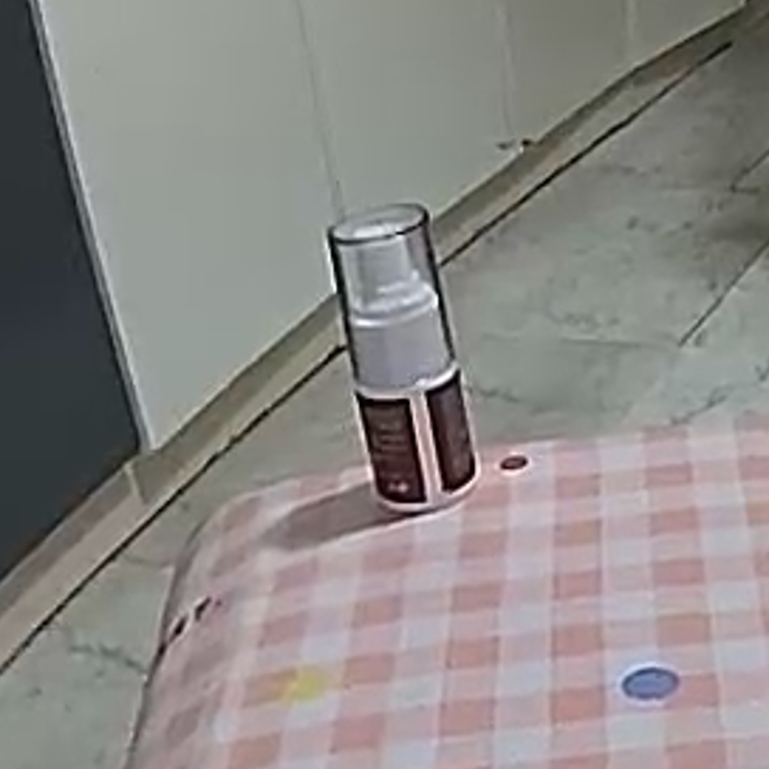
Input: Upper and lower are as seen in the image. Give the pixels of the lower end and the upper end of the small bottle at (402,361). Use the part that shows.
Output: (432,509) and (372,213)
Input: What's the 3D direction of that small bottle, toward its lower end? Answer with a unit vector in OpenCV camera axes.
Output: x=0.21, y=0.95, z=0.24
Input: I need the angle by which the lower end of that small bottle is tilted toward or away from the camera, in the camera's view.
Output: 13° away
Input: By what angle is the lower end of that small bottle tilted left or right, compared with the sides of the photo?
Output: 11° right
